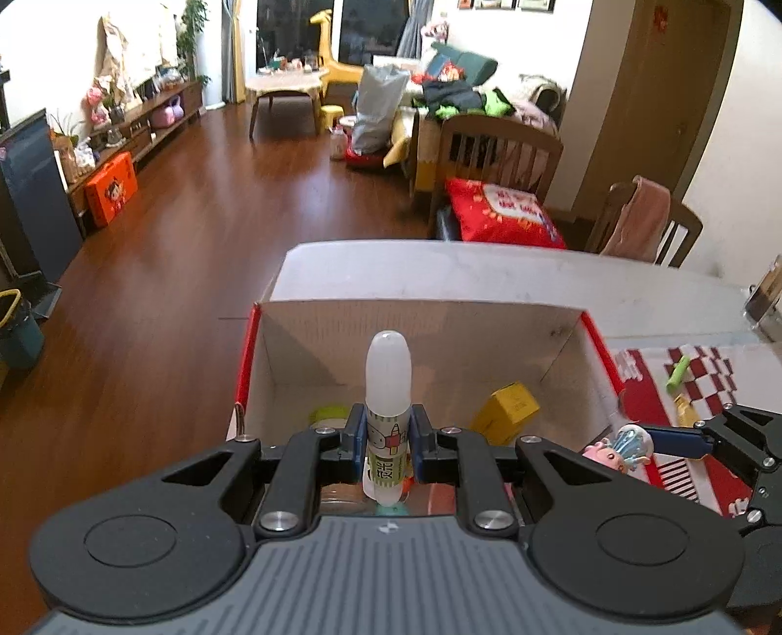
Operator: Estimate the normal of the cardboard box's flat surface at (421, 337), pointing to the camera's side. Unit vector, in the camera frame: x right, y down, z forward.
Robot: (0.11, 0.67, -0.74)
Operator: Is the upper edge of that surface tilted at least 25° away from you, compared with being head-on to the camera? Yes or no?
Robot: No.
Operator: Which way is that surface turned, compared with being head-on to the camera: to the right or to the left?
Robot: Right.
